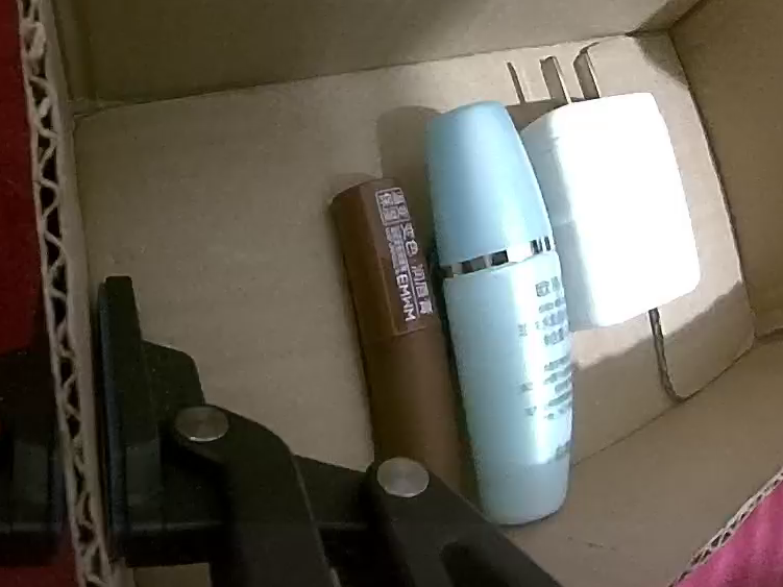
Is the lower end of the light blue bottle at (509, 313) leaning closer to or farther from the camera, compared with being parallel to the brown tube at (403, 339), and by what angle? closer by 2°
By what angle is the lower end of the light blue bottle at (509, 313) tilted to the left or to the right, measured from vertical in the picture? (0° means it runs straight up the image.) right by 7°
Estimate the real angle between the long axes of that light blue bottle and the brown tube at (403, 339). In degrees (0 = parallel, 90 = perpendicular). 5°
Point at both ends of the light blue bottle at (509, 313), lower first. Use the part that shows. (521, 523) and (468, 105)
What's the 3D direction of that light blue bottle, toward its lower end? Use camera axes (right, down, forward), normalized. (0.17, 0.99, -0.01)
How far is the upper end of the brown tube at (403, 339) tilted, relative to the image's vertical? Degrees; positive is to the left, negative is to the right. 12
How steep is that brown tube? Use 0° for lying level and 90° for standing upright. 2°
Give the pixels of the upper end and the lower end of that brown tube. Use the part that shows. (364, 182) and (430, 498)
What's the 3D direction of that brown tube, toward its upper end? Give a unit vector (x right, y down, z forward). (-0.26, -0.97, -0.01)
